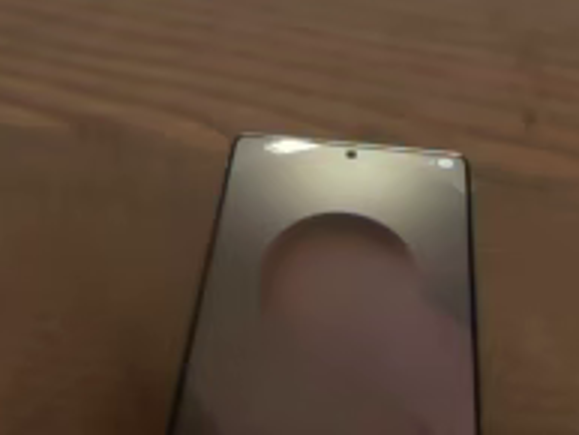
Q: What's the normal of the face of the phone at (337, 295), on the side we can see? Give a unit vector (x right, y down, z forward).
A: (0.07, -0.62, -0.78)
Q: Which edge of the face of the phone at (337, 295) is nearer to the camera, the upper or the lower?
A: The lower edge.
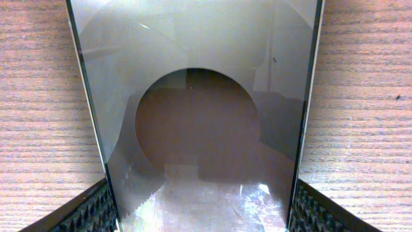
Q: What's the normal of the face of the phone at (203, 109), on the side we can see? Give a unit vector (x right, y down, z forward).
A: (-0.02, 0.35, -0.94)
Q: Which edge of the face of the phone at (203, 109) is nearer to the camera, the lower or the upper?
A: The upper edge.
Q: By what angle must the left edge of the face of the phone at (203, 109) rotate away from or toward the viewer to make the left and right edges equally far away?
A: Turn it toward the viewer by 2 degrees.
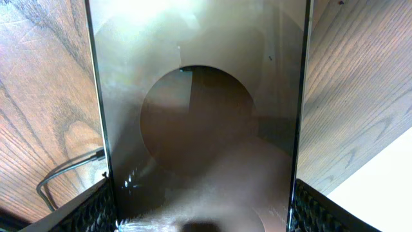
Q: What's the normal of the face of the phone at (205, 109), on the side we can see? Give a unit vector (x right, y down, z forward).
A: (0.00, 0.23, -0.97)
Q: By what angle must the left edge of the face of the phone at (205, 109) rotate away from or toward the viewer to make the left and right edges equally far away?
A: 0 degrees.
